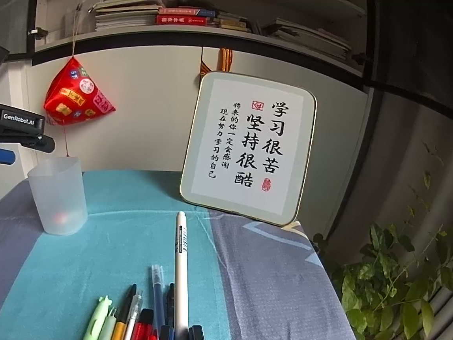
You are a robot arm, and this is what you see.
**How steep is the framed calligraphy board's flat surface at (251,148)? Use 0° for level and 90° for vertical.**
65 deg.

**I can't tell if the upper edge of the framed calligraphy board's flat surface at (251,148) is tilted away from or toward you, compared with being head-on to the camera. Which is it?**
Away from me.

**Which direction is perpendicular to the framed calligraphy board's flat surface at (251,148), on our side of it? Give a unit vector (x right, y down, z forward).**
(-0.10, -0.12, -0.99)

